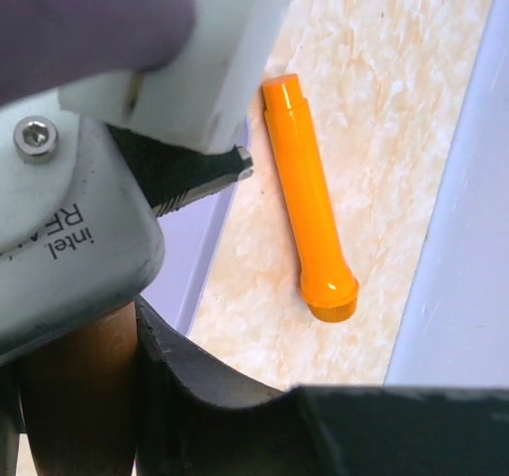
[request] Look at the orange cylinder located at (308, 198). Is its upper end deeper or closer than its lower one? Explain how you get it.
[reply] Ends: upper (277, 77); lower (338, 321)
Axis, lower to upper (right, down, forward): (-0.25, -0.82, -0.52)
Result: Closer.
